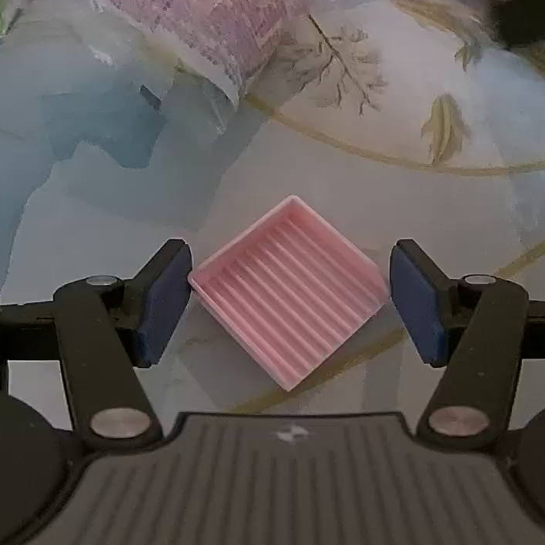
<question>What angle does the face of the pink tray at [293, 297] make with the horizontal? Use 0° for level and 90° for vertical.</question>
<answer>4 degrees</answer>
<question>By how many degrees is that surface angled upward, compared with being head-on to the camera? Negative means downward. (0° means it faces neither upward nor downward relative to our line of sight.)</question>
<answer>18</answer>
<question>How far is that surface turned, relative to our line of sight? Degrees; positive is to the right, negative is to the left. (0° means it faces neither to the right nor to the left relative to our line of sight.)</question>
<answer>2</answer>
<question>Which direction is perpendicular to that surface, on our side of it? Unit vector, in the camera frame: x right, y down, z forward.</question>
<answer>(0.00, -0.35, -0.94)</answer>
